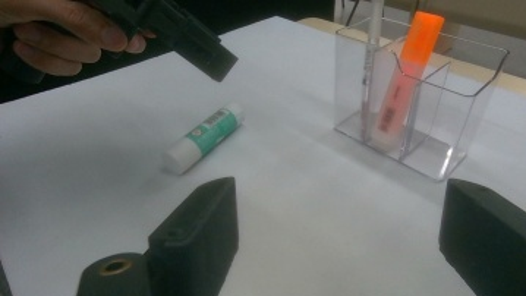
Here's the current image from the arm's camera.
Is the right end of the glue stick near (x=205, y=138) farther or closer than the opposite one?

farther

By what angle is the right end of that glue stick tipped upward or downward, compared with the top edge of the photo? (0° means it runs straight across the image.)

up by 39°

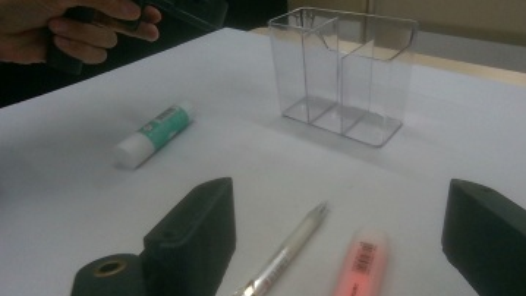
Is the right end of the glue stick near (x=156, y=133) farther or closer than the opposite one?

farther

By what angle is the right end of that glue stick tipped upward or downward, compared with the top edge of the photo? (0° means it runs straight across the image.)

up by 37°

